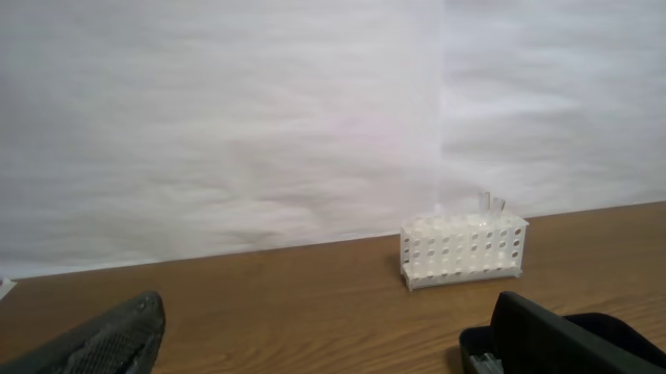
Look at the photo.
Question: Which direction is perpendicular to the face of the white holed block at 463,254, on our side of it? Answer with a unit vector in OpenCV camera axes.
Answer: x=0.09, y=0.29, z=-0.95

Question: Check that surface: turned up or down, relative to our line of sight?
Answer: Down

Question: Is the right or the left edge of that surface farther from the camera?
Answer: The right edge

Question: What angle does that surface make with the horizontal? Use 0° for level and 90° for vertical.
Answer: 89°

